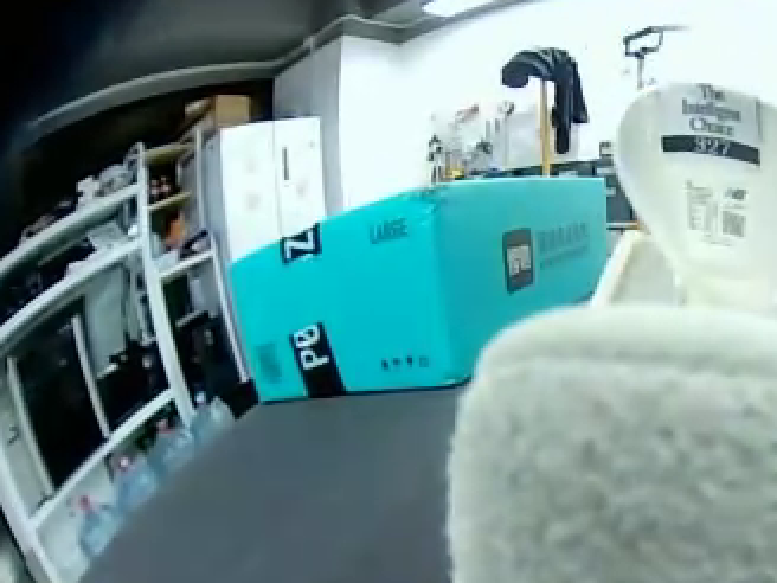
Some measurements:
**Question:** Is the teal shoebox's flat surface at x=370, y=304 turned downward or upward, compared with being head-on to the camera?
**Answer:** Down

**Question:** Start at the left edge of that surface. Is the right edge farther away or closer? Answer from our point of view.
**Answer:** Closer

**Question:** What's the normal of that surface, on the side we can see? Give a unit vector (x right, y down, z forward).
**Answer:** (-0.61, 0.25, -0.75)

